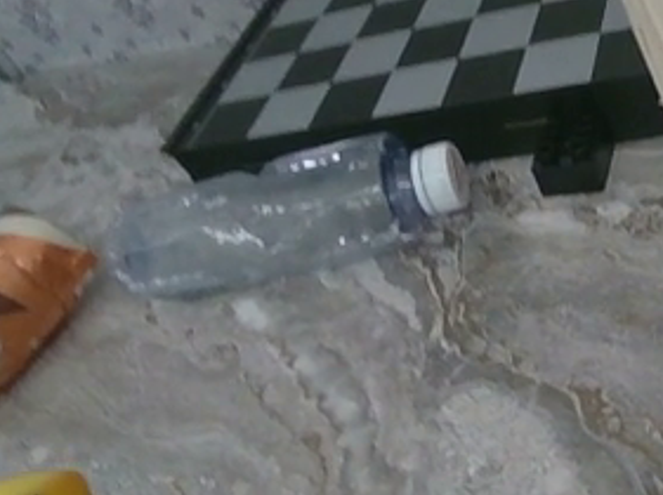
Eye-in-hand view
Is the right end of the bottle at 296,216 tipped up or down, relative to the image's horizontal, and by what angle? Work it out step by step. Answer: Ends: right 466,174; left 109,263
Result: 14° up
